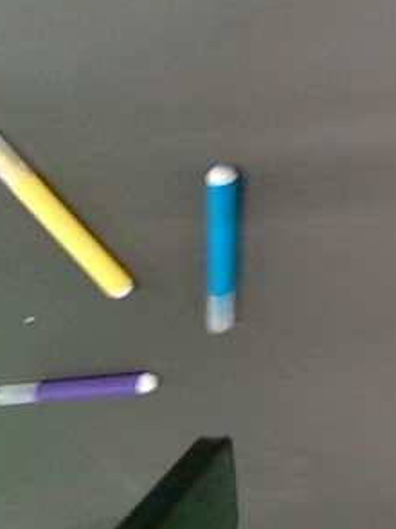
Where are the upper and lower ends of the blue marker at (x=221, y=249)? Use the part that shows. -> (x=222, y=166) and (x=220, y=333)
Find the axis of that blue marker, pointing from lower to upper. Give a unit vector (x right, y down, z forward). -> [-0.02, -0.73, -0.68]
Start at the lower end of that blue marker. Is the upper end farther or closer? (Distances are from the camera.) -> Closer.
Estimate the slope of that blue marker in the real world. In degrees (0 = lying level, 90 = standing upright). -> 1 degree.
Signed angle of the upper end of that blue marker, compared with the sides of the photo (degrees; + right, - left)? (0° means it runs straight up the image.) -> 1
